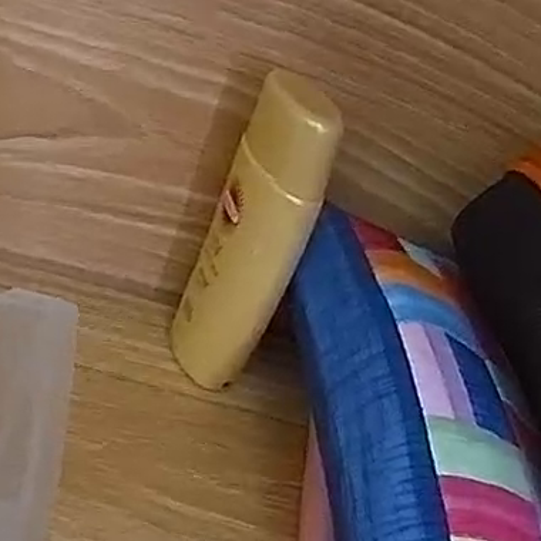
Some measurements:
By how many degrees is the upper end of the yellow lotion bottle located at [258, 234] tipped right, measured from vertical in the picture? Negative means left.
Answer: 21
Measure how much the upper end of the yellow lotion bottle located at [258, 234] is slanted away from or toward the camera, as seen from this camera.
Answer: toward by 26°
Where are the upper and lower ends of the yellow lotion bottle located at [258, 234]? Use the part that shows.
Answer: [310, 80] and [193, 385]
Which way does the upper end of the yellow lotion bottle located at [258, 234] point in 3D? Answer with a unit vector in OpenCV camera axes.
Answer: [0.39, -0.80, -0.45]
